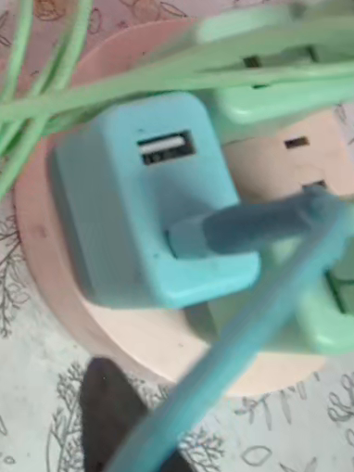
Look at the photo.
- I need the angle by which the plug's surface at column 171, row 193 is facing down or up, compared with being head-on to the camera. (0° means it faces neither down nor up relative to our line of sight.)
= 8 degrees up
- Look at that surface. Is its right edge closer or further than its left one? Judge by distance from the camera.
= further
